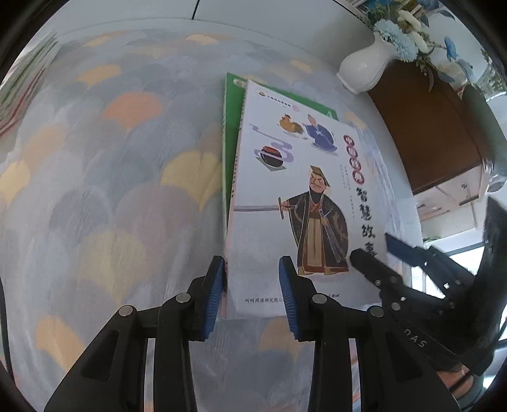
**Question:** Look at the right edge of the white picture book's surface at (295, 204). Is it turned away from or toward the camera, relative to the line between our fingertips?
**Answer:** Away.

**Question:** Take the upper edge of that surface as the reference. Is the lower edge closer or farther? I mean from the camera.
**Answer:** Closer.

